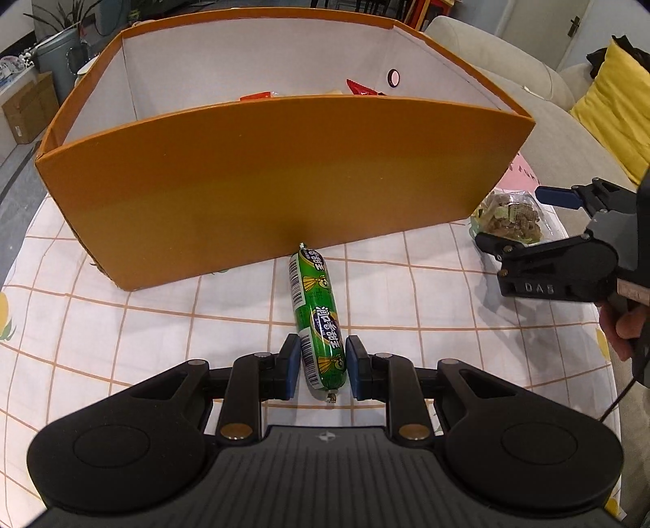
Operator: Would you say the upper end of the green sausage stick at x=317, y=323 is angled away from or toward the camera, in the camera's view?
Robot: Away from the camera
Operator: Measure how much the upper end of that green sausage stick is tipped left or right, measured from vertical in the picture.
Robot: Left by 10 degrees
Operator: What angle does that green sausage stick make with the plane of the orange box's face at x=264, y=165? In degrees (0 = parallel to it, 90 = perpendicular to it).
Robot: 79 degrees
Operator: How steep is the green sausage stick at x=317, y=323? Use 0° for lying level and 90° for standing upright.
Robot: 2 degrees
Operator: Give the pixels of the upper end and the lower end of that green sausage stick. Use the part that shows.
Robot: x=304, y=243 and x=332, y=401
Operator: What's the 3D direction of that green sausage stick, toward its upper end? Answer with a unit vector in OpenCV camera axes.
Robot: (-0.17, -0.84, 0.52)
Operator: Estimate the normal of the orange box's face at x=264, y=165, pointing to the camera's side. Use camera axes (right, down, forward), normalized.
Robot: (0.34, 0.83, -0.45)
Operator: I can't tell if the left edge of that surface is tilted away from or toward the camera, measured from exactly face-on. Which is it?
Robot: Toward the camera
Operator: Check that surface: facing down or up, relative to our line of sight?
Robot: Down
